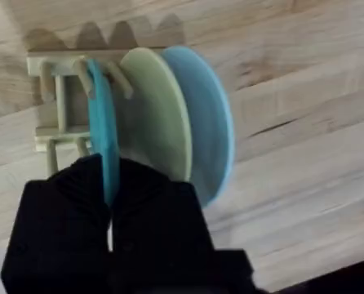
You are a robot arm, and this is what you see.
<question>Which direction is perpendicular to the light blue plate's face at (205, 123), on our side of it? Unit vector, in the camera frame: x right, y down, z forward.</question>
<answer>[-0.80, 0.11, -0.59]</answer>
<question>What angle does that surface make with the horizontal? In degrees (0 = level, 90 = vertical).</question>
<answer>80 degrees</answer>
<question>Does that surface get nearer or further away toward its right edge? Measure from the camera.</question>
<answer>nearer</answer>
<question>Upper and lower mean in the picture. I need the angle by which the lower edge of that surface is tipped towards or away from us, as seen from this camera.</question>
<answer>away by 6 degrees</answer>
